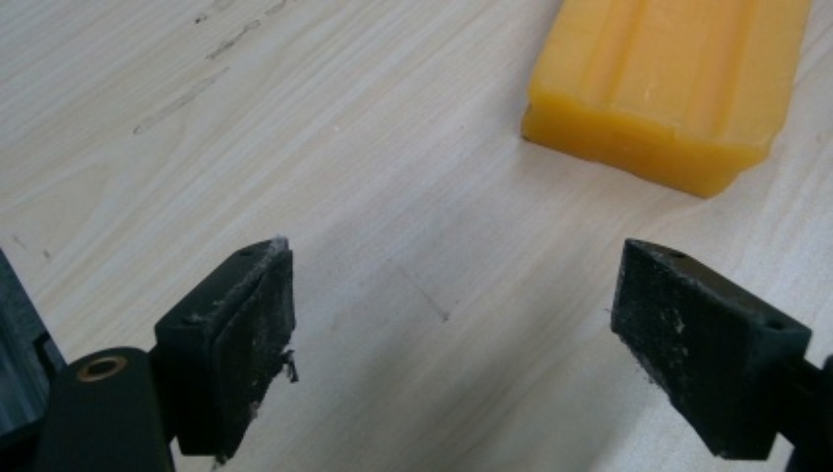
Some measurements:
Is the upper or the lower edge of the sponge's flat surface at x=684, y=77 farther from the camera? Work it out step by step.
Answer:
Normal (right, down, forward): [-0.09, -0.32, -0.94]
Result: The upper edge.
